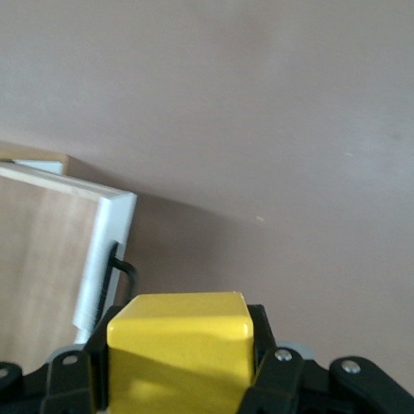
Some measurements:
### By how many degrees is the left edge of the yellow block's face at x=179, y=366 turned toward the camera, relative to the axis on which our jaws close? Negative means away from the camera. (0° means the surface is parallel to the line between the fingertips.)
-4

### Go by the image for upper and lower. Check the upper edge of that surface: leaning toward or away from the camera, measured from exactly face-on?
Toward the camera.

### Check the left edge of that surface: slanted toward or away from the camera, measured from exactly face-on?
Away from the camera.

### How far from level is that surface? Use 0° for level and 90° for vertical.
6 degrees.

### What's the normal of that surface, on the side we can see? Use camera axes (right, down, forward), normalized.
[-0.07, 0.08, -0.99]

